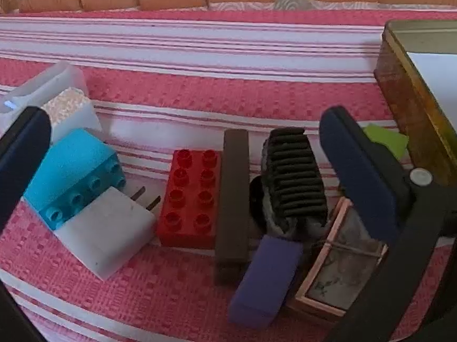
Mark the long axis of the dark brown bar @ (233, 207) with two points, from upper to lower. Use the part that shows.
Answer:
(236, 129) and (228, 284)
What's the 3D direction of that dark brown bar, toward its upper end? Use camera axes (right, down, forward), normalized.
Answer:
x=0.03, y=-0.79, z=0.62
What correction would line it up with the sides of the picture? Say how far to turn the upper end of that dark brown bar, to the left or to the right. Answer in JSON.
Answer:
{"turn": "left", "degrees": 3}
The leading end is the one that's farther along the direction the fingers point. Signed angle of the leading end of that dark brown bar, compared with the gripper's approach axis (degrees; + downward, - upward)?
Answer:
-10
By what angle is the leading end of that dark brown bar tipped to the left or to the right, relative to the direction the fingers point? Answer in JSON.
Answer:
{"direction": "right", "degrees": 9}
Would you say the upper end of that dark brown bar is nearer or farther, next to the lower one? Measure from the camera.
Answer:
farther
